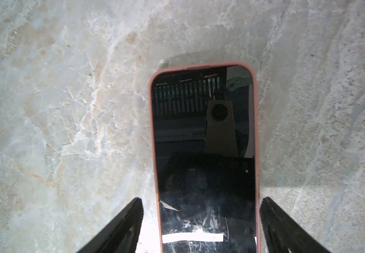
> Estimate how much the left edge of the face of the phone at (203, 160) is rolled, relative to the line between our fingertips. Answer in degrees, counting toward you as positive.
-7
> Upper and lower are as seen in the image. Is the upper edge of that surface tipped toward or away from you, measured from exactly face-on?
toward
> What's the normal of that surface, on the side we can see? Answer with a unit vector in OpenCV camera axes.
x=-0.24, y=0.09, z=-0.97
